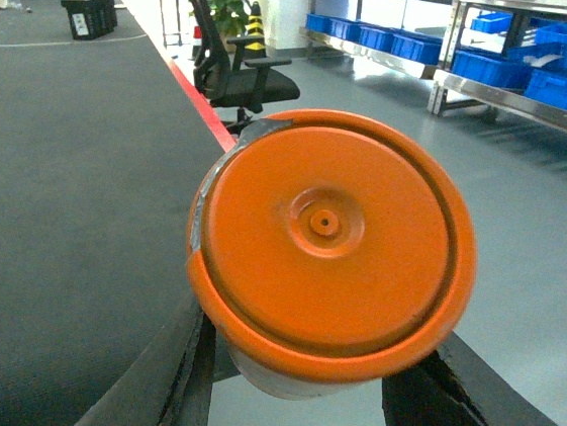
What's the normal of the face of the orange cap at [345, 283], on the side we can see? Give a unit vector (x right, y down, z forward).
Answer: x=0.05, y=-0.13, z=-0.99
